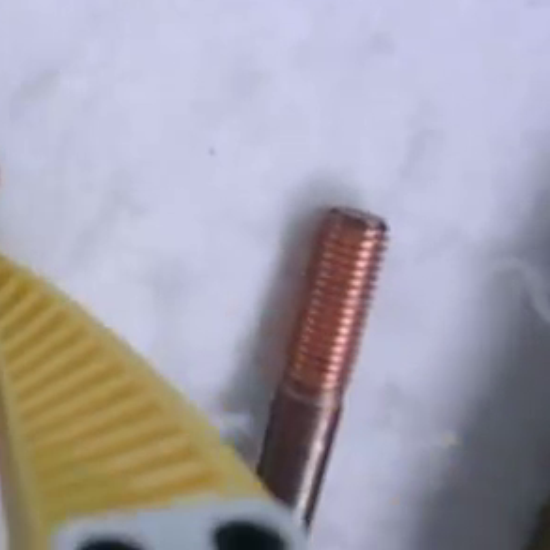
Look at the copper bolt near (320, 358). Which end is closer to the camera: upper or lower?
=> the upper end
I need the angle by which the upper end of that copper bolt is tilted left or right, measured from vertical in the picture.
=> right by 16°
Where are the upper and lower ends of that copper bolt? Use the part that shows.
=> (362, 211) and (276, 511)
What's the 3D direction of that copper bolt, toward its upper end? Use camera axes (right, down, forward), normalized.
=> [0.28, -0.94, -0.19]
